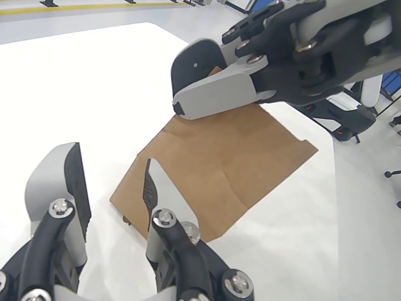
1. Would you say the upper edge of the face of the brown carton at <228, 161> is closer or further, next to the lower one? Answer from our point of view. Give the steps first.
Normal (right, down, forward): x=-0.09, y=0.17, z=-0.98
Result: Closer.
